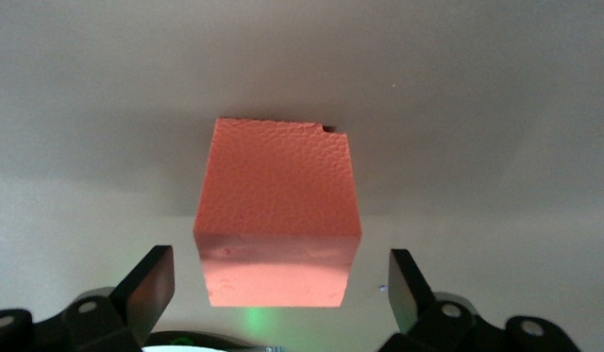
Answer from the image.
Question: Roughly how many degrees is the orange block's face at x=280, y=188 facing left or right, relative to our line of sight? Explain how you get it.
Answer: Normal (right, down, forward): [0.08, -0.62, -0.78]
Result: 3° right

